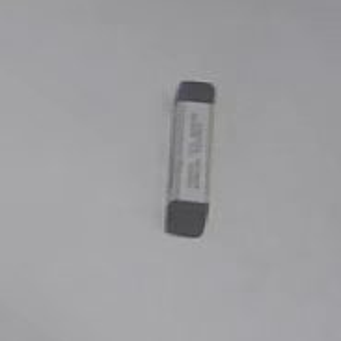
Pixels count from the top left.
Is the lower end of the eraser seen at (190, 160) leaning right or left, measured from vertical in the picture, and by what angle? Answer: left by 3°
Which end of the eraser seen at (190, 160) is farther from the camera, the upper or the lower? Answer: the upper end
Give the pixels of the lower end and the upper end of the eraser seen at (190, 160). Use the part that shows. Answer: (186, 235) and (194, 82)
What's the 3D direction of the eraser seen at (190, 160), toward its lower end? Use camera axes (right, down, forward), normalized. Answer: x=-0.04, y=0.91, z=-0.42
